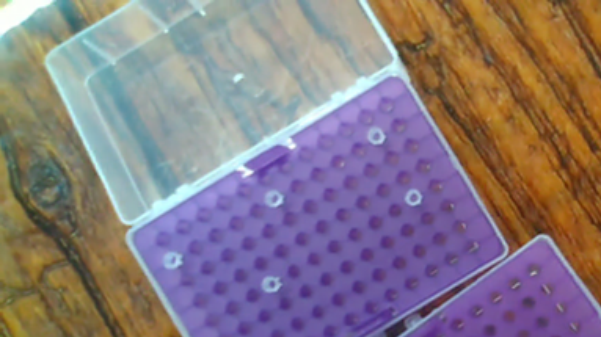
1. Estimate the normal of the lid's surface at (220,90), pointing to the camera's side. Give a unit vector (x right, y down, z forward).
[-0.26, -0.15, -0.95]
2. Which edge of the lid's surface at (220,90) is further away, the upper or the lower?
upper
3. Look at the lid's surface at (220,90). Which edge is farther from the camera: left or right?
left
